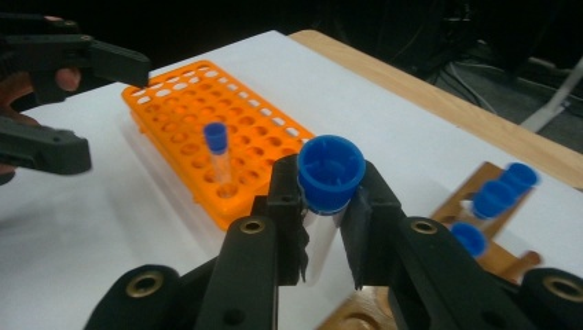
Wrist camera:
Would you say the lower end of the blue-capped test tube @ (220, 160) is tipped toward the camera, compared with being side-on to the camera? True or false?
false
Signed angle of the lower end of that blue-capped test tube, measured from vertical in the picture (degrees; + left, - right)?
-10
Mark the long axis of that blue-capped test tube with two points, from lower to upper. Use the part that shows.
(227, 197) and (214, 122)
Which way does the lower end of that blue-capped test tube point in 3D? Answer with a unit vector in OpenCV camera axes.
(-0.07, 0.62, 0.78)
